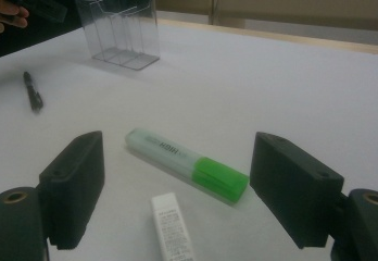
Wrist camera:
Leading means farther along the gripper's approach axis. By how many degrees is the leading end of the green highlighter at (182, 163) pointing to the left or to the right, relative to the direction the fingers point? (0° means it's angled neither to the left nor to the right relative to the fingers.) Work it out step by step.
Ends: left (127, 136); right (243, 193)
Axis, right to left (right, down, forward): [-0.84, -0.33, 0.43]
Fingers: [-0.14, -0.29, 0.95]
Result: To the left by 51°
